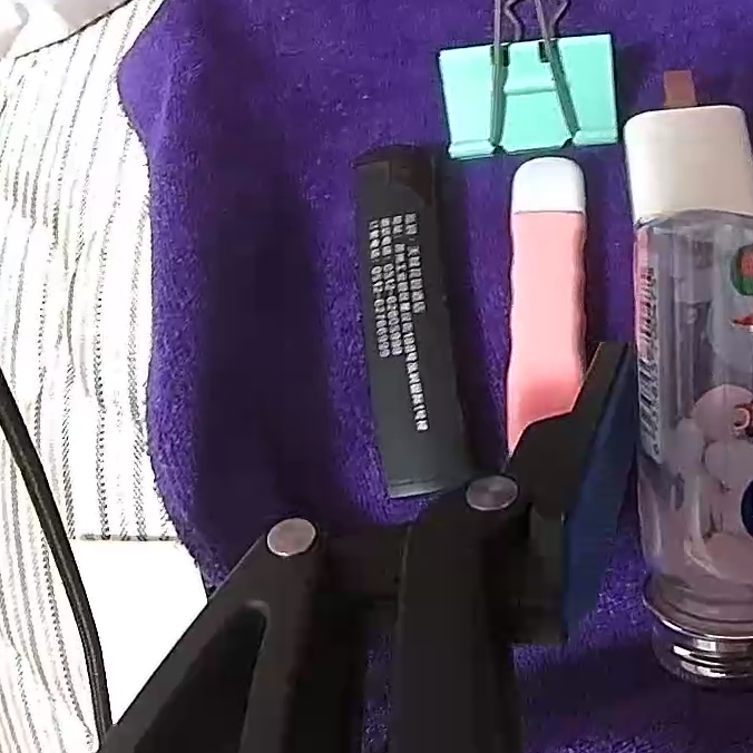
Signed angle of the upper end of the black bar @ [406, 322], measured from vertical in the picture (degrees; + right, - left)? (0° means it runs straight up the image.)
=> -5
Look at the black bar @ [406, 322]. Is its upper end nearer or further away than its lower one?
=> Further away.
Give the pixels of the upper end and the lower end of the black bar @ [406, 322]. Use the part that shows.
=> [399, 147] and [428, 496]
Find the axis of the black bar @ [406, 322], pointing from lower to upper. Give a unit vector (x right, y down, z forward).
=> (-0.06, -0.97, 0.23)
